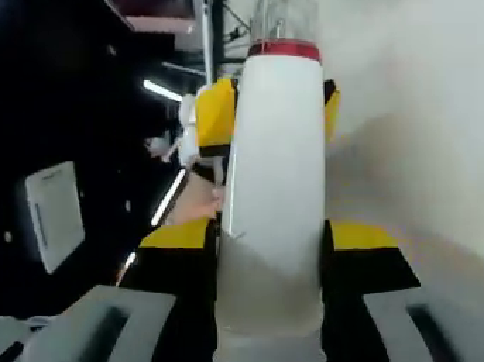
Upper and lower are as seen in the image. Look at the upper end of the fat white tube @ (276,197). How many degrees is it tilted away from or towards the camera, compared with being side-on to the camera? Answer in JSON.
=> {"direction": "away", "degrees": 2}
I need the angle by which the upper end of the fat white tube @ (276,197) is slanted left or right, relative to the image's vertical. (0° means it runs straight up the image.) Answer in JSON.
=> {"direction": "right", "degrees": 5}
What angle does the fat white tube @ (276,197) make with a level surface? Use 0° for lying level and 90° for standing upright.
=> 11°
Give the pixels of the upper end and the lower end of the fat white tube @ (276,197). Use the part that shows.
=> (287,55) and (262,337)
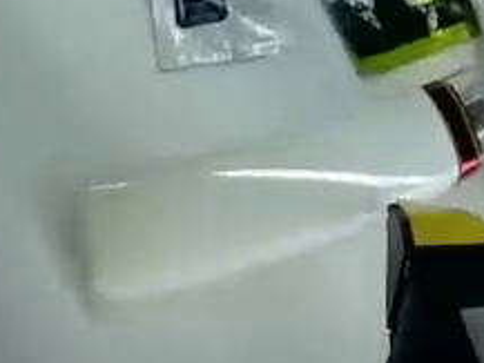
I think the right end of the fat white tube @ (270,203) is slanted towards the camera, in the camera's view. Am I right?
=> no
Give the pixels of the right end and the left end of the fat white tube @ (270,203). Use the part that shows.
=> (446,127) and (84,256)
